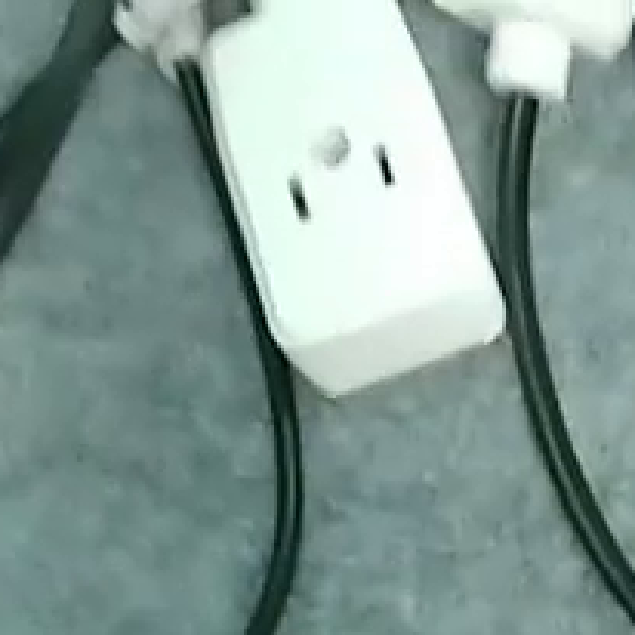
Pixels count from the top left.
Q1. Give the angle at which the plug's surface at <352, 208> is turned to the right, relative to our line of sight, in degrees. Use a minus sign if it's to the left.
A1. -17

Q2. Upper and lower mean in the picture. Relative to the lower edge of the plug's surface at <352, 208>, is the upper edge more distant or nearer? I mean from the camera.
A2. more distant

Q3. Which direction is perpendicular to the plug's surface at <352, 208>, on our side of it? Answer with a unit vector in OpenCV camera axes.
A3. [-0.29, -0.40, -0.87]

